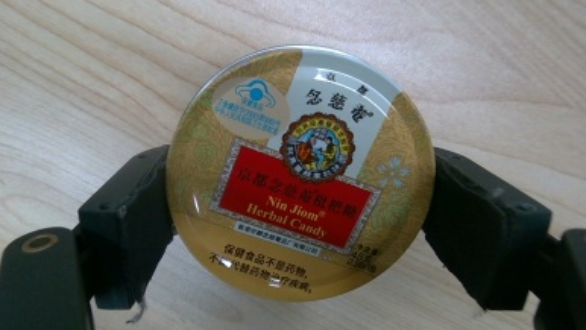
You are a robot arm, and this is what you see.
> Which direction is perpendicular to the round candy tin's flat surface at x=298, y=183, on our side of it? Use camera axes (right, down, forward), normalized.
(0.10, 0.31, -0.95)
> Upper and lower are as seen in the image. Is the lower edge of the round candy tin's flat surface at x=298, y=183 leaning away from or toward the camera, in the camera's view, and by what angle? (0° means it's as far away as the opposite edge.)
21° away.
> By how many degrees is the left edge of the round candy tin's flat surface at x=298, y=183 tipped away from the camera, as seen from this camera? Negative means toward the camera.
-7
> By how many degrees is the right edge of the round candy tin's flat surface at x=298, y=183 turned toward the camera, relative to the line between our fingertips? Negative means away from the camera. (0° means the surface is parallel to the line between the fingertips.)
-1
